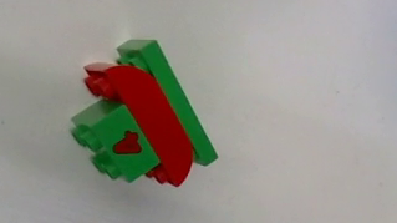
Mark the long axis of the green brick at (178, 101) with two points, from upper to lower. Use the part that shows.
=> (139, 34) and (214, 160)
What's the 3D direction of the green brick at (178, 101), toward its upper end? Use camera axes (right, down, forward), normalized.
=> [-0.47, -0.83, -0.31]
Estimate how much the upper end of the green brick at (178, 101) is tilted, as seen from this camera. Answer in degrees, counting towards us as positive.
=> 17
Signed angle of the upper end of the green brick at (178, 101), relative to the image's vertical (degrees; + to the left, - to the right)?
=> 31
